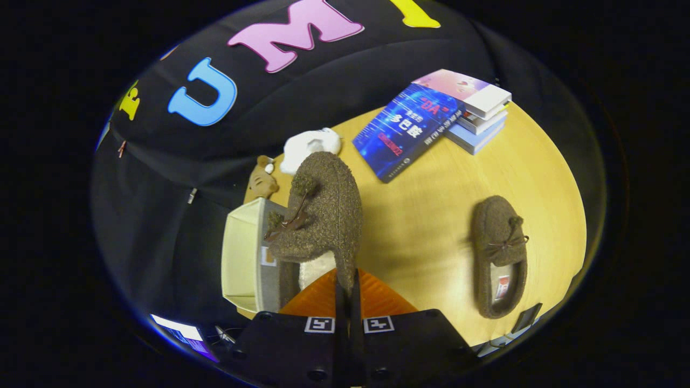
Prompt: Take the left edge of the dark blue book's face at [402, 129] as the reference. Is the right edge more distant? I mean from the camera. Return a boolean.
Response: False

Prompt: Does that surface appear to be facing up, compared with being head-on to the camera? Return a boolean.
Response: True

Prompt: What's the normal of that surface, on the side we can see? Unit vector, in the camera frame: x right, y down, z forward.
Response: [-0.71, -0.22, -0.67]

